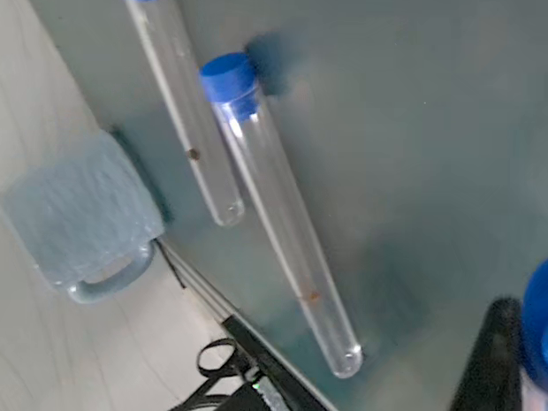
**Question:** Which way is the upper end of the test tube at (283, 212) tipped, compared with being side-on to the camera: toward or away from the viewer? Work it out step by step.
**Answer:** Ends: upper (218, 56); lower (351, 375)
Axis, lower to upper (right, down, forward): x=-0.34, y=-0.71, z=-0.62
Result: toward

